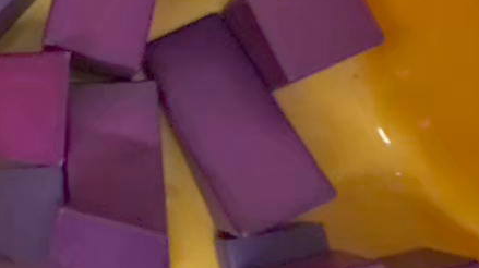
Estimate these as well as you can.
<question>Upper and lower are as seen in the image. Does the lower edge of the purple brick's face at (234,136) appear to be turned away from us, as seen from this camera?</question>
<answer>Nope</answer>
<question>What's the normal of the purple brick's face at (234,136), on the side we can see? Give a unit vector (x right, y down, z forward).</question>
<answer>[0.11, -0.35, -0.93]</answer>
